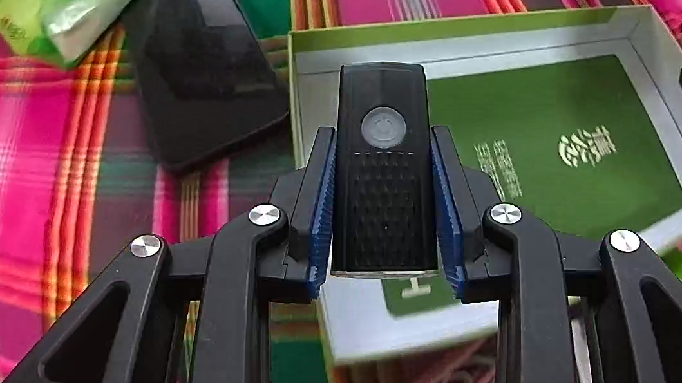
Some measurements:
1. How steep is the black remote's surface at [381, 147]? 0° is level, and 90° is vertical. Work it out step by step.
Normal (right, down, forward): x=-0.07, y=-0.21, z=-0.98
Up: x=0.01, y=-0.31, z=-0.95
Result: 7°
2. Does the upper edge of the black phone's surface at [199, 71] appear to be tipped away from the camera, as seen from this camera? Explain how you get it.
Normal (right, down, forward): x=0.01, y=-0.29, z=-0.96
Result: Yes
